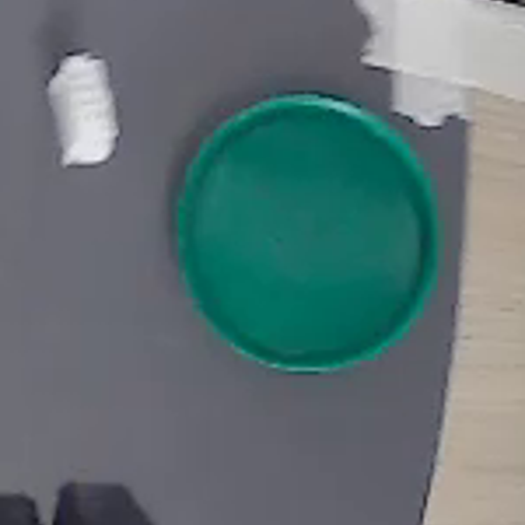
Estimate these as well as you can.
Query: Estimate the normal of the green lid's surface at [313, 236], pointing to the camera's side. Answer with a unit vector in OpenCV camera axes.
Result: (0.30, -0.15, -0.94)
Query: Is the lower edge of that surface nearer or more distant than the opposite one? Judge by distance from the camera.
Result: nearer
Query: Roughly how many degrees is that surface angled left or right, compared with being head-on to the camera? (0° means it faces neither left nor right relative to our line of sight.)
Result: right by 21°
